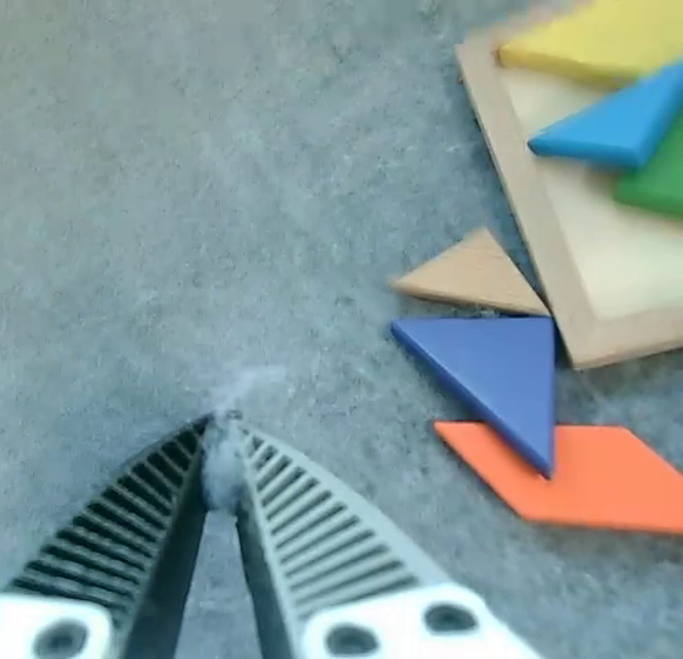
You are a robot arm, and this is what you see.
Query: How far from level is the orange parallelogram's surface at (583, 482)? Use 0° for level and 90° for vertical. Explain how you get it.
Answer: Normal (right, down, forward): [-0.30, -0.34, -0.89]
Up: [-0.32, -0.31, -0.90]
Result: 2 deg
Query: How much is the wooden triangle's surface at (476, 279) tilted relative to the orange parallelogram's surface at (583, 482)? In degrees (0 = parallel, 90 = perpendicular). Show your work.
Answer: Normal (right, down, forward): [-0.31, -0.28, -0.91]
Other normal: [-0.30, -0.34, -0.89]
Result: 3 deg
